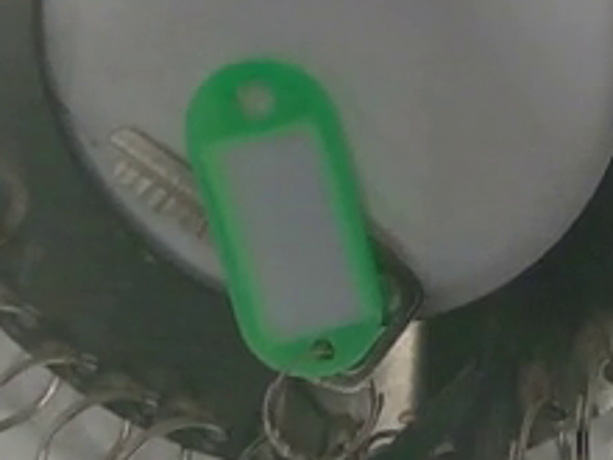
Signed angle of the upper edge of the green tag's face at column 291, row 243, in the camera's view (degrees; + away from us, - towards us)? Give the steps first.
Normal (right, down, forward): x=-0.15, y=0.22, z=-0.96
Result: -14
